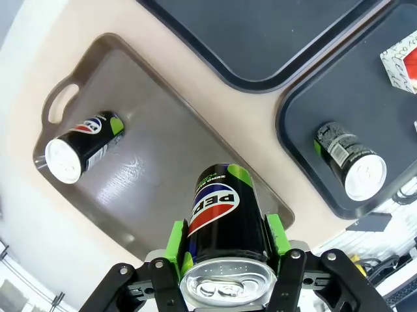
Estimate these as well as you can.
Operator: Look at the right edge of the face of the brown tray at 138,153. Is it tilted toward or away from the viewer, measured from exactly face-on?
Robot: toward
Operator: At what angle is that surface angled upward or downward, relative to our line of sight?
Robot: 27 degrees down
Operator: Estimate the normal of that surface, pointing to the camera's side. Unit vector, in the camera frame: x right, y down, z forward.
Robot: (-0.09, 0.44, -0.90)
